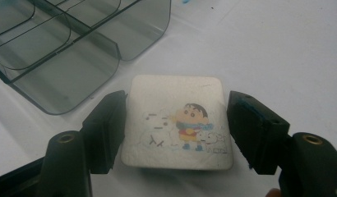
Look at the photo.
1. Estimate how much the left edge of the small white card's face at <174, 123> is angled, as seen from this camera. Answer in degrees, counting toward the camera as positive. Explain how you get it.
Normal (right, down, forward): [0.01, -0.47, -0.88]
Result: 3
